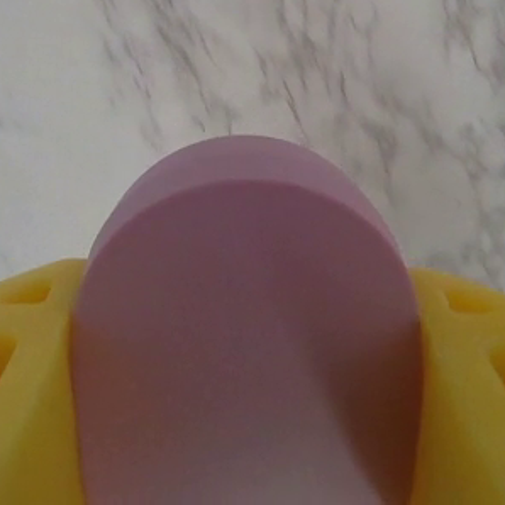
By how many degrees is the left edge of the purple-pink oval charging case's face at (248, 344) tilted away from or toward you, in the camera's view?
Toward me by 4 degrees
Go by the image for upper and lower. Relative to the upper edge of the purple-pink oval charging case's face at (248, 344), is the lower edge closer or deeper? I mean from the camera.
Deeper
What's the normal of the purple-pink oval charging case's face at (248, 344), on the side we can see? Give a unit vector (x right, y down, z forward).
x=0.06, y=0.34, z=-0.94
